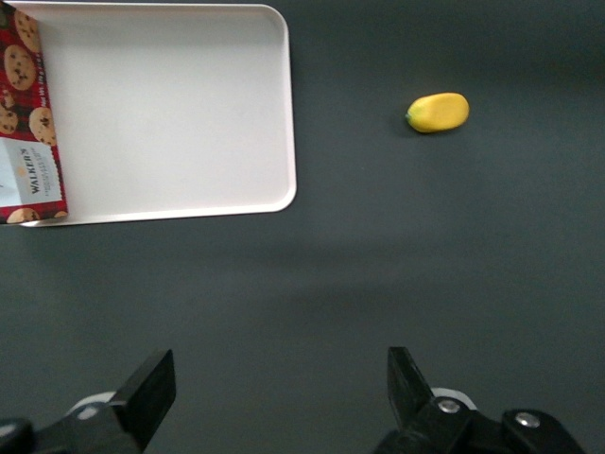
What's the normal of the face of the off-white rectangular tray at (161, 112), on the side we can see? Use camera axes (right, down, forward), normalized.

(0.12, 0.13, -0.98)

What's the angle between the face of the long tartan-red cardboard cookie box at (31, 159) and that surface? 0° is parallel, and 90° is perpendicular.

85°

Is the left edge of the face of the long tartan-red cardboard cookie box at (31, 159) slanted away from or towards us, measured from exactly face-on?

towards us

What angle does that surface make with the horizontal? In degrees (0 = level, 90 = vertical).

85°

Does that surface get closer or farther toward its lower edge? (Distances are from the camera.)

closer

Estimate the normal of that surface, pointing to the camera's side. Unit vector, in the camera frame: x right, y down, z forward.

(1.00, -0.10, 0.02)

